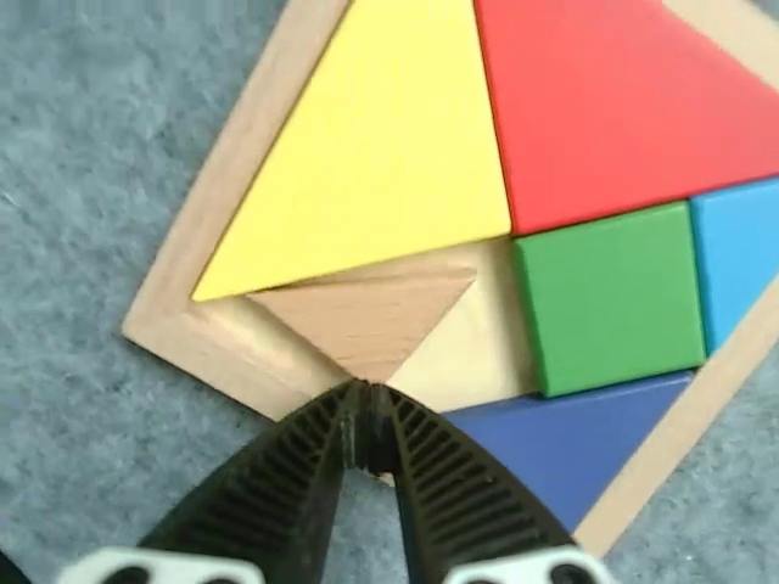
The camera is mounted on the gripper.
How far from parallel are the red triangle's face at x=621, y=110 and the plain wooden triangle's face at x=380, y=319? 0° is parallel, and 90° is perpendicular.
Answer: 4 deg
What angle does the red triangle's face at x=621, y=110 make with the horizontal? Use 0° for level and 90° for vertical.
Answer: 0 deg
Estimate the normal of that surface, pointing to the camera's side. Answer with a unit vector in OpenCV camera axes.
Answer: (-0.02, 0.22, -0.97)
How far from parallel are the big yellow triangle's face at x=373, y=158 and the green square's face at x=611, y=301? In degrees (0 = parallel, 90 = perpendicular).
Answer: 1 deg
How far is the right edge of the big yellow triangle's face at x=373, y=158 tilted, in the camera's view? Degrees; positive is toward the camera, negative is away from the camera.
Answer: 4
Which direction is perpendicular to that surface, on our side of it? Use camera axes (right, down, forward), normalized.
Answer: (-0.05, 0.24, -0.97)
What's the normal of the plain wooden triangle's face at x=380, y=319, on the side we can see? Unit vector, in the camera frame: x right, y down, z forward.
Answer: (0.01, 0.17, -0.99)
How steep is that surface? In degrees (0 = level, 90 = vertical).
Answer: 4 deg
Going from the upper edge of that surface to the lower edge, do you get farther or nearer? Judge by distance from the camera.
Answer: farther
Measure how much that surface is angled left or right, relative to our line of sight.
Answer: 1 deg left
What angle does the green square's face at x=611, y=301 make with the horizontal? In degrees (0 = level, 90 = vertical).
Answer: 1 deg
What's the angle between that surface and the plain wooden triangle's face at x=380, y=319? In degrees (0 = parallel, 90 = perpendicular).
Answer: 4 deg
